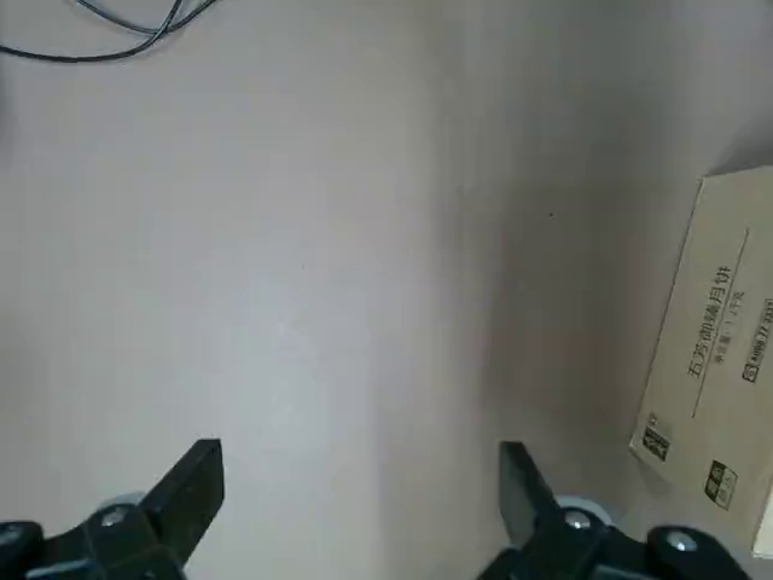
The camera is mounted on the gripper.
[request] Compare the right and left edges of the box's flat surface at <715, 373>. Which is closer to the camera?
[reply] The right edge
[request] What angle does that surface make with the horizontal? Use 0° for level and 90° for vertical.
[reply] 85°
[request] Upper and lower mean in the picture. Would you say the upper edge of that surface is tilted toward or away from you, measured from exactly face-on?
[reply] Away from me
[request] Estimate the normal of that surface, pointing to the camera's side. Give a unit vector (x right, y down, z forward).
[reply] [-0.98, -0.19, 0.07]
